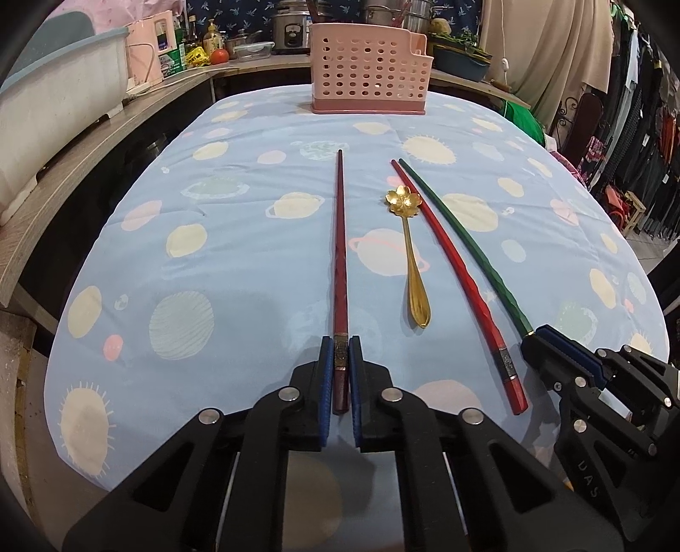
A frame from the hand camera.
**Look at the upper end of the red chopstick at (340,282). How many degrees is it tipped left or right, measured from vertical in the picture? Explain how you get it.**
Ends: upper (339,150); lower (341,414)
Result: 0°.

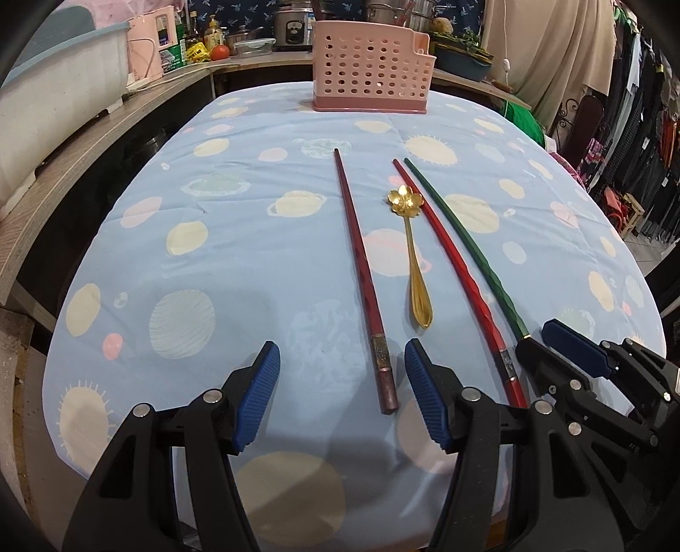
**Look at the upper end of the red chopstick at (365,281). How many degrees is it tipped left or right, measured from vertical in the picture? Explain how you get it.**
Ends: upper (335,149); lower (391,413)
Result: Left by 12°.

